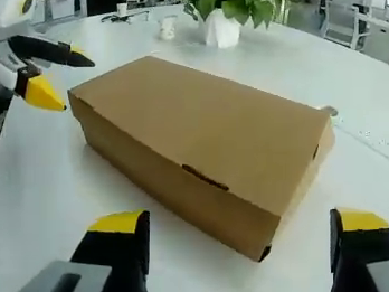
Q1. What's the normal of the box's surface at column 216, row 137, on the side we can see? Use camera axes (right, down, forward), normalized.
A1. [-0.04, -0.76, -0.64]

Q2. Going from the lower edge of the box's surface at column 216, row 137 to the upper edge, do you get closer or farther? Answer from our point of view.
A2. Farther

